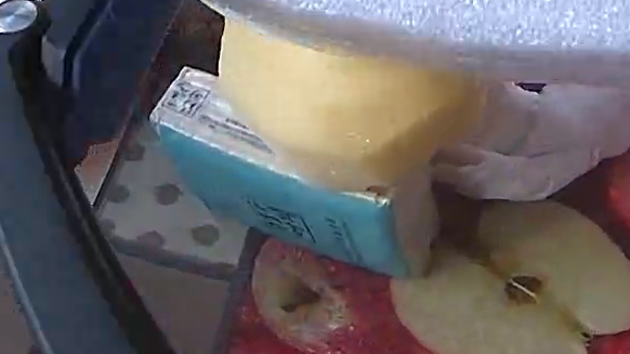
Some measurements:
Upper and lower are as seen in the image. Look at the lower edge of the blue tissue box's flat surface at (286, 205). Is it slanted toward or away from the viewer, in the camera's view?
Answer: Away.
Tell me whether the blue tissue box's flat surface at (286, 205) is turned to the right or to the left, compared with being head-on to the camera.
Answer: Left.
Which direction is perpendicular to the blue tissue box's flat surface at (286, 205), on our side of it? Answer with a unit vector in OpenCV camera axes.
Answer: [-0.47, 0.77, -0.44]
